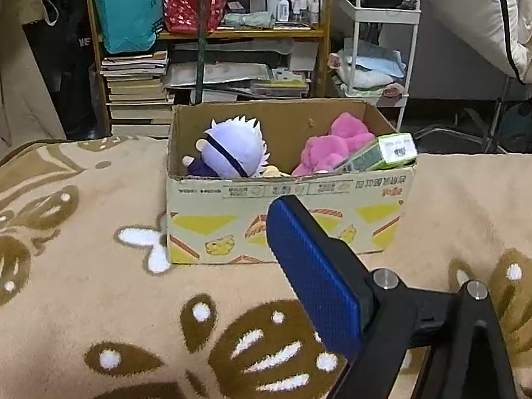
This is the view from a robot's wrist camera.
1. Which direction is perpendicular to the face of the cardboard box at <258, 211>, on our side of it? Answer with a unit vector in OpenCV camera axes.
[0.16, 0.67, -0.73]
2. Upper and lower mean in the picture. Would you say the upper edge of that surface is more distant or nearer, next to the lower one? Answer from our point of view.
nearer
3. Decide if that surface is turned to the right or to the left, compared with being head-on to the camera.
right
